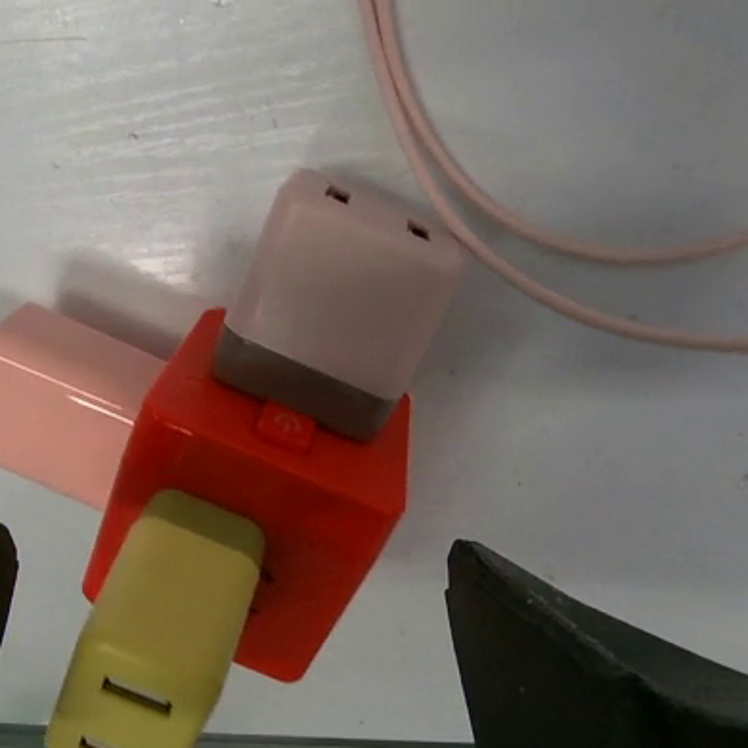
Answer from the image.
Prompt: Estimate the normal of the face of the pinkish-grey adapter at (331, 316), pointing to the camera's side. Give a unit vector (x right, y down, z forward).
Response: [-0.04, 0.36, -0.93]

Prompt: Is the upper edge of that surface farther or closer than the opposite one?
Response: Closer.

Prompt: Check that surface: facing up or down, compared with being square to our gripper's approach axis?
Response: Up.

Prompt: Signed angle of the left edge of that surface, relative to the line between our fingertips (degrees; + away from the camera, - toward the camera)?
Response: 9

